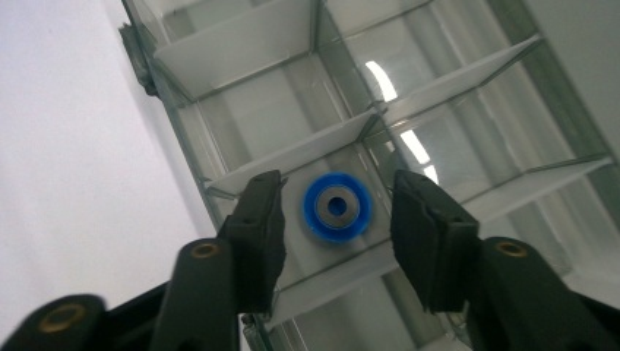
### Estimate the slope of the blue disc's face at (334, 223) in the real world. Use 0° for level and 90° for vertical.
5°

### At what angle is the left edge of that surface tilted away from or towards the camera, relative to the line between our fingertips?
3° towards the camera

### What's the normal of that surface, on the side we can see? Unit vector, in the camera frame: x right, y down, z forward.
x=0.06, y=-0.05, z=-1.00

